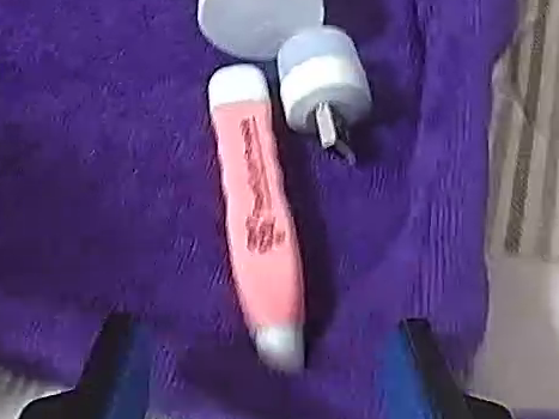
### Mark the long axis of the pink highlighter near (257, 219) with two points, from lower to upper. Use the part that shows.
(283, 373) and (232, 65)

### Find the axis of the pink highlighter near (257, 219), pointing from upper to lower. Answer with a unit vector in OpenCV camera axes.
x=0.16, y=0.86, z=-0.49

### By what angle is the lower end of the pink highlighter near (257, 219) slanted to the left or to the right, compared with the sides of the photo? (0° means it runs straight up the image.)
right by 9 deg

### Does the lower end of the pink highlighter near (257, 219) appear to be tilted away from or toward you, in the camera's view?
toward

